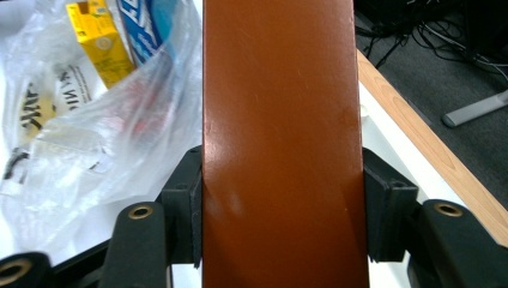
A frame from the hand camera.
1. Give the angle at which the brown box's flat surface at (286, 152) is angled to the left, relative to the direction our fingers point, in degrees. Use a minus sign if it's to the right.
-1
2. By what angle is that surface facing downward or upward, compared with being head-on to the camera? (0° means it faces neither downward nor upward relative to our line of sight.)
Up by 3 degrees
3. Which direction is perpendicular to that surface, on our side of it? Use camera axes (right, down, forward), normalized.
x=0.03, y=-0.09, z=-1.00
